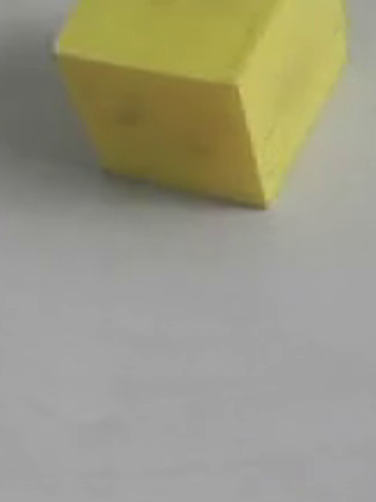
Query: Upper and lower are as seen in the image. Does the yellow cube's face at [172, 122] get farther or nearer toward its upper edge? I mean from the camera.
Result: nearer
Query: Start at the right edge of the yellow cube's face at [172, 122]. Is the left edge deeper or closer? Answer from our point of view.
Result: deeper
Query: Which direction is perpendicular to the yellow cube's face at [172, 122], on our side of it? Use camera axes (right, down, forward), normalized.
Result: (-0.41, 0.81, -0.41)
